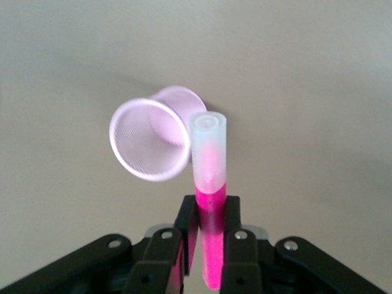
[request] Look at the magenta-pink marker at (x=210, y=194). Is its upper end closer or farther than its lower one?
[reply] Closer
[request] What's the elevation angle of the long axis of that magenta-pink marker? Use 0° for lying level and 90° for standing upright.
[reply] 19 degrees
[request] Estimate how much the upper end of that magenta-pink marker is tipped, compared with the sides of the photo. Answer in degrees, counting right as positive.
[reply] -2
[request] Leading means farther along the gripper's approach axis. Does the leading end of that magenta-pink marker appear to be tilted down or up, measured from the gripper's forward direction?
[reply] Down
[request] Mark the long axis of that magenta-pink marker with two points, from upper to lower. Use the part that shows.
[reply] (x=207, y=111) and (x=214, y=289)
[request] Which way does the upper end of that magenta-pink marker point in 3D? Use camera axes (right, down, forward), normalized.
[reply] [-0.06, -0.75, -0.65]
